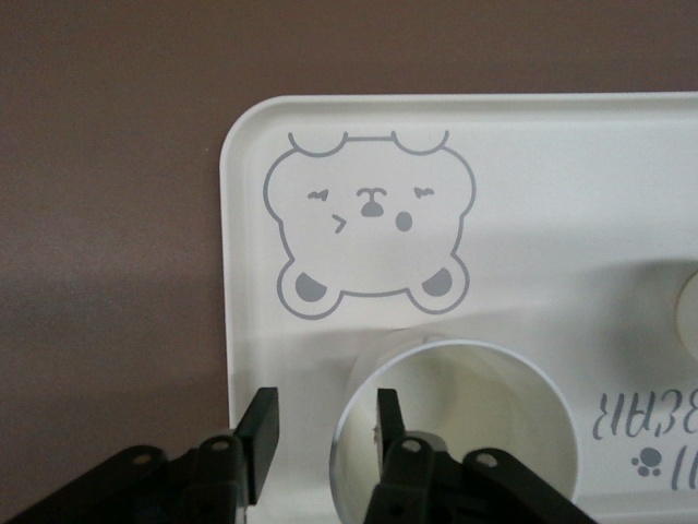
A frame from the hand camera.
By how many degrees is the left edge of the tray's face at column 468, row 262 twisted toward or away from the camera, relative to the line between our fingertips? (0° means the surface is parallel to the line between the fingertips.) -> 4 degrees toward the camera
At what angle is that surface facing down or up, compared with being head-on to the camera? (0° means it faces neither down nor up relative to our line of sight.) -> 0 degrees
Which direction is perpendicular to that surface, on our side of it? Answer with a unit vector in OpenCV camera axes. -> [0.05, 0.00, -1.00]
